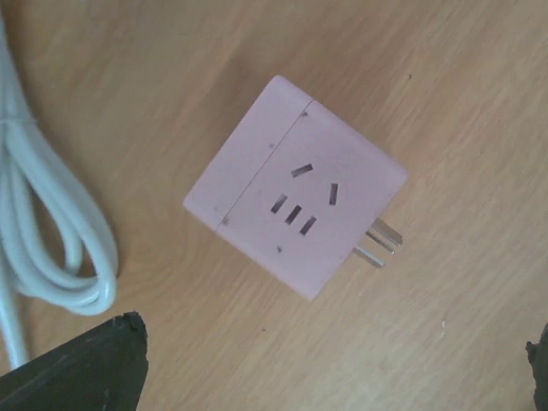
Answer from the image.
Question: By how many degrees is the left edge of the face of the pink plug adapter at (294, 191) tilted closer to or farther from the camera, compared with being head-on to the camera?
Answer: 6 deg farther from the camera

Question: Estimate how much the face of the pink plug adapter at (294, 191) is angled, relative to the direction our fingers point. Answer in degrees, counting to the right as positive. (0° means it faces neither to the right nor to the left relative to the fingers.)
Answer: 0

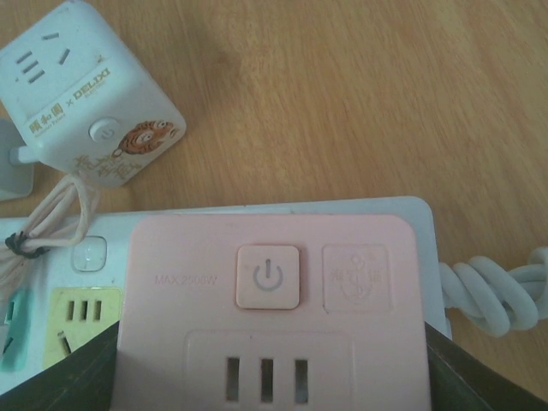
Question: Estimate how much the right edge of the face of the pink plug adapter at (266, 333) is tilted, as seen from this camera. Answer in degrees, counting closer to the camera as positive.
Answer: 0

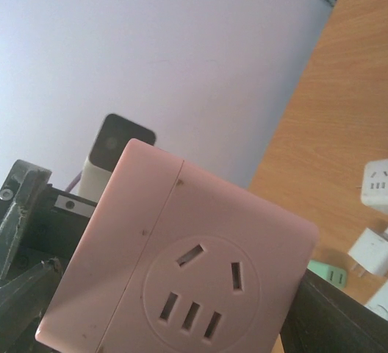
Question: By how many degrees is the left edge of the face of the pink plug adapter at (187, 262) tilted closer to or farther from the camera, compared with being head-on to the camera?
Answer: 7 deg closer to the camera

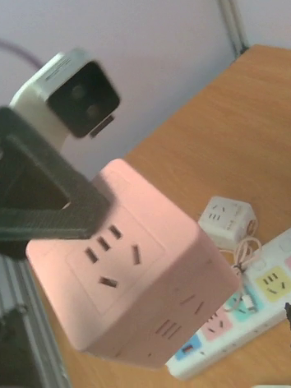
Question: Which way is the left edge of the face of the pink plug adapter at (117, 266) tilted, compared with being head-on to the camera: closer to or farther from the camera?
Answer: farther from the camera

